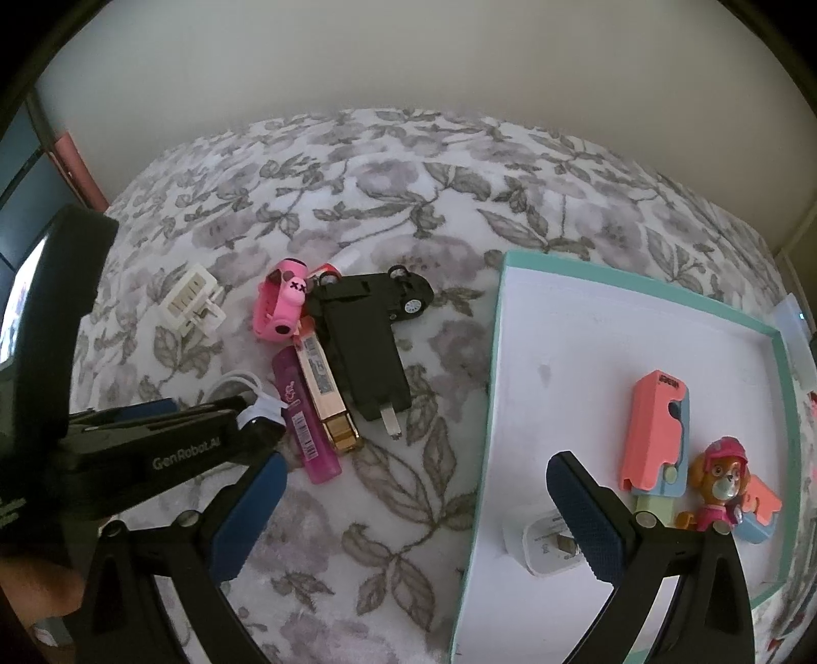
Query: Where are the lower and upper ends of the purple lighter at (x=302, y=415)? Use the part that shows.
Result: (x=328, y=480) and (x=279, y=349)
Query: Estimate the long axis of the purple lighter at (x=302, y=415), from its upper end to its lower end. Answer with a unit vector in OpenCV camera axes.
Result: x=0.44, y=0.79, z=-0.42
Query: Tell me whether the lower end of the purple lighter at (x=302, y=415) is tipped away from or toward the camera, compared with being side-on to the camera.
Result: toward
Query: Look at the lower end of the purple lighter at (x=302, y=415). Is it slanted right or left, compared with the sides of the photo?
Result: right
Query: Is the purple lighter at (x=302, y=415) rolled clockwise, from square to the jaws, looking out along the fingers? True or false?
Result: false
